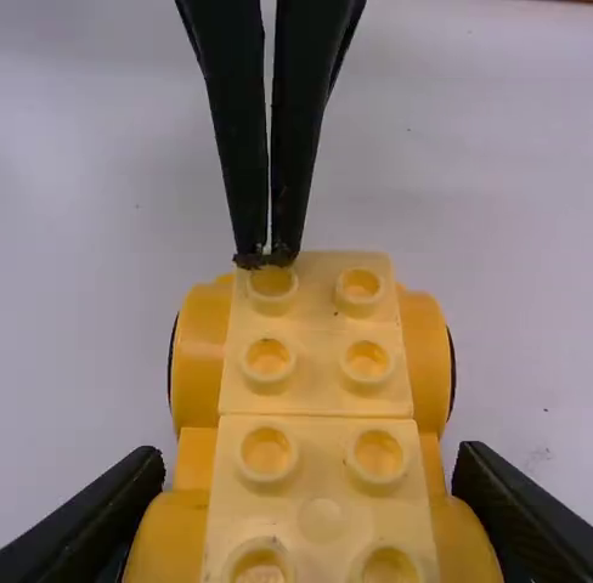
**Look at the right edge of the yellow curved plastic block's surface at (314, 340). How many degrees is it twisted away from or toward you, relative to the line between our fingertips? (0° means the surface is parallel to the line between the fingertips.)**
away by 2°

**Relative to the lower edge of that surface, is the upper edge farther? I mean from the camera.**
yep

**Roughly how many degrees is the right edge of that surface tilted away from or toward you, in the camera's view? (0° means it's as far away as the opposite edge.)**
away by 2°

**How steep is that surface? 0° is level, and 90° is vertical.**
9°

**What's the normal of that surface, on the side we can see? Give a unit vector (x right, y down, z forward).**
(0.00, -0.53, -0.85)

